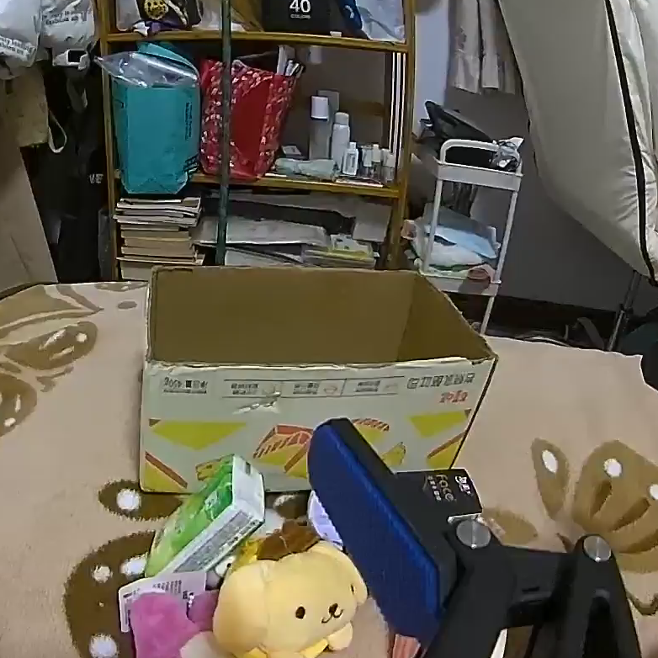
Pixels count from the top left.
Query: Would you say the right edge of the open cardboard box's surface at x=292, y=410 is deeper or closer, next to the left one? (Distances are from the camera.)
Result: Deeper.
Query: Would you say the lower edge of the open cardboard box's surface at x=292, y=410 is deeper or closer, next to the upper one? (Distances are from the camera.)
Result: Deeper.
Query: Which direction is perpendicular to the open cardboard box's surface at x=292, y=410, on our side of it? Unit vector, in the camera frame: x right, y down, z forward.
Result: (0.30, 0.53, -0.79)
